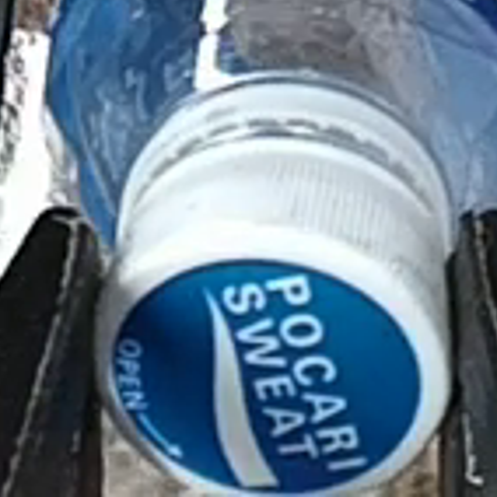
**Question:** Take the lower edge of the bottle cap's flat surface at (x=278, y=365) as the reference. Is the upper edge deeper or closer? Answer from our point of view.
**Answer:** closer

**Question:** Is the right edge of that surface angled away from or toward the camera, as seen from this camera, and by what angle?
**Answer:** toward the camera by 7°

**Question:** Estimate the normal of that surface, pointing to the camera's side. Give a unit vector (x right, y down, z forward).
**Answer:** (-0.12, 0.58, -0.80)

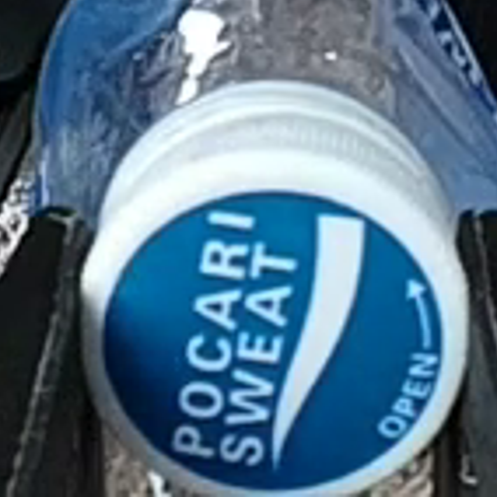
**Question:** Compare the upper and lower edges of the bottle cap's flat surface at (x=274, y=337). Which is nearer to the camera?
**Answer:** the upper edge

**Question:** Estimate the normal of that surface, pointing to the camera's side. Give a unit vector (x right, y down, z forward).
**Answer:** (-0.05, 0.40, -0.92)

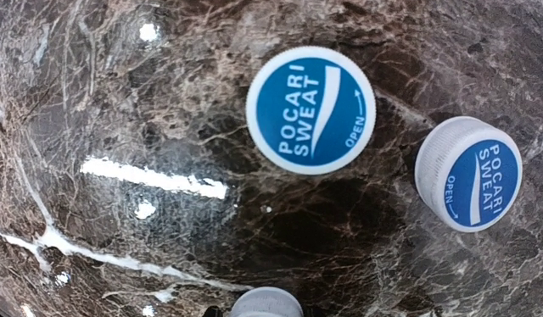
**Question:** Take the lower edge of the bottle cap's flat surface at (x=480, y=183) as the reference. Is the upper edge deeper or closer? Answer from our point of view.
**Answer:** closer

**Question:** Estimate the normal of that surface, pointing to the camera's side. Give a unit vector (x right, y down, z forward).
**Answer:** (-0.05, 0.24, -0.97)

